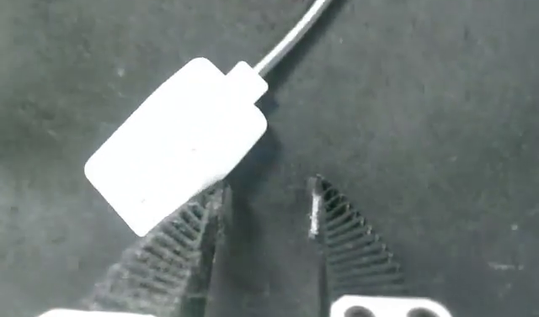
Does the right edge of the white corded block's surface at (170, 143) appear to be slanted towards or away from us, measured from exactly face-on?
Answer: Towards us.
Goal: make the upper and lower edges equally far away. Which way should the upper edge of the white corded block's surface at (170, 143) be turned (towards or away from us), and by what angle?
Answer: Turn it 1 deg away from us.
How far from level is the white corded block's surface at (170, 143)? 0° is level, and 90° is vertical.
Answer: 3 deg.
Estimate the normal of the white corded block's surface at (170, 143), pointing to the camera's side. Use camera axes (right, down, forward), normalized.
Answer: (-0.08, 0.06, -0.99)
